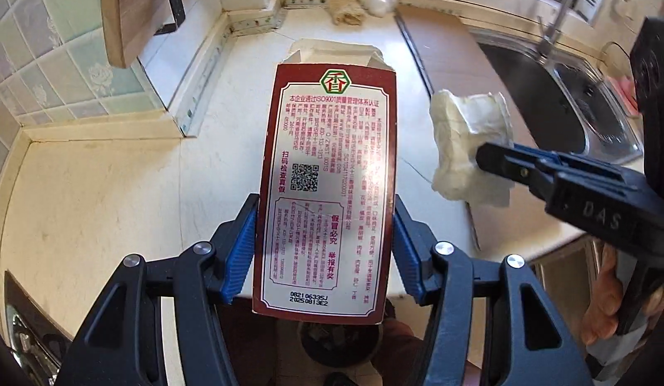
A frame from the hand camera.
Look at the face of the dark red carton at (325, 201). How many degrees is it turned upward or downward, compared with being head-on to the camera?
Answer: 0 degrees
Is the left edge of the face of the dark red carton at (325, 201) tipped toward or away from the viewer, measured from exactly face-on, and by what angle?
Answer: 2 degrees away
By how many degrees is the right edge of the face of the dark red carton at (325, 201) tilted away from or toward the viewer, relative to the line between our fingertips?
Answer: 3 degrees toward
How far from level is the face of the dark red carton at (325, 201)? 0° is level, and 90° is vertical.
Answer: 22 degrees
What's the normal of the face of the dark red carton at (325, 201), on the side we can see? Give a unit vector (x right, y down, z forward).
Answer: [-0.01, -0.03, -1.00]
